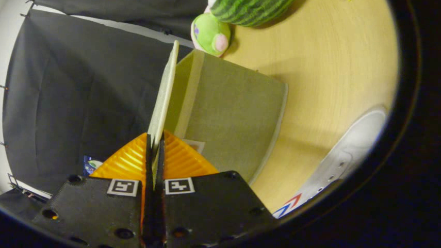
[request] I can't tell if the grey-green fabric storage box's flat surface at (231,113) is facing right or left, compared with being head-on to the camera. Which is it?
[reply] Right.
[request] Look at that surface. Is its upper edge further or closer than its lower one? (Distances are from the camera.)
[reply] Closer.
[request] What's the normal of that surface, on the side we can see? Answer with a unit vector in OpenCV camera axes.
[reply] (0.60, 0.25, -0.76)
